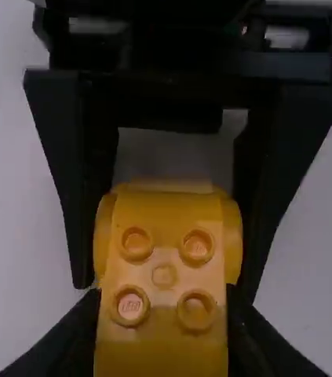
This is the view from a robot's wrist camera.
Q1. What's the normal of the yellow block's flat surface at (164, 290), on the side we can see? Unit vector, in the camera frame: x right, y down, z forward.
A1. x=0.01, y=-0.45, z=-0.89

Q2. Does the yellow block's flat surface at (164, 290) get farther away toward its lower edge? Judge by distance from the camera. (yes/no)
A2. no

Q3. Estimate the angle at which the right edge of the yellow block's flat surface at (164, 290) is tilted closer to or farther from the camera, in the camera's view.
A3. 0°

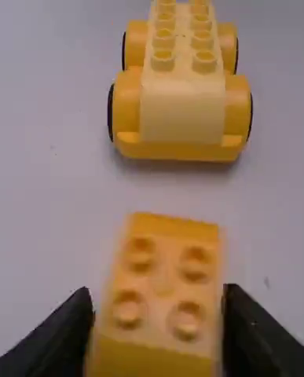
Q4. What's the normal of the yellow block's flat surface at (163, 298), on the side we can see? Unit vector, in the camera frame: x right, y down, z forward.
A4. x=-0.01, y=-0.61, z=-0.80

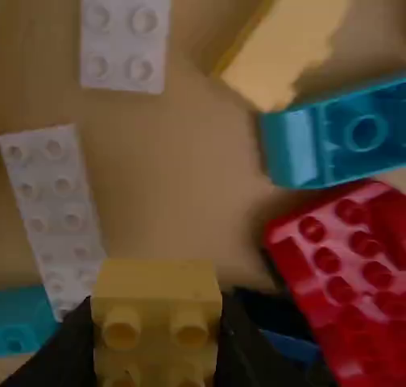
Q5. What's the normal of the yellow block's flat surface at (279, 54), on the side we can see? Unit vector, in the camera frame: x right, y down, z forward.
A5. x=0.14, y=0.35, z=-0.93

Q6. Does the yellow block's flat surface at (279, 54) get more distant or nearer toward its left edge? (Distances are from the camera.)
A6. nearer

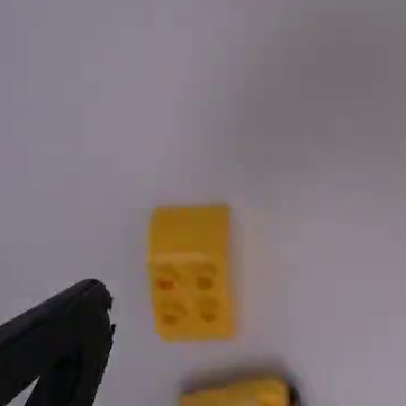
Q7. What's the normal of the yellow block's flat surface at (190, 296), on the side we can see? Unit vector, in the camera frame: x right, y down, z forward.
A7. x=-0.13, y=0.36, z=-0.92

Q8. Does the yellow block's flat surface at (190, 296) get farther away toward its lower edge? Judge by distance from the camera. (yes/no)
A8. yes

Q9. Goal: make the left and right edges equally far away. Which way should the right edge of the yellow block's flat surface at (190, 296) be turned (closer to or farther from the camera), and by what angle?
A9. turn it 9° farther from the camera

